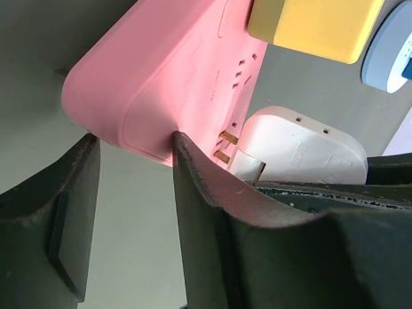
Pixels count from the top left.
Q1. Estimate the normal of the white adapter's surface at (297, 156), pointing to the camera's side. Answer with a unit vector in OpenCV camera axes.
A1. (-0.25, 0.37, -0.89)

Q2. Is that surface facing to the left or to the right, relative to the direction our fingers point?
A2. to the left

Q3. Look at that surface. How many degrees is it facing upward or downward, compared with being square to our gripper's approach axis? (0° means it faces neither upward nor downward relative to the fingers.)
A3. 36 degrees upward

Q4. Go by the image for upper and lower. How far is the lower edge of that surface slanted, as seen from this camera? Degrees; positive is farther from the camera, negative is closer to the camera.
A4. 22

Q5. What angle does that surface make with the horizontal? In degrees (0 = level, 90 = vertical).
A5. 64 degrees

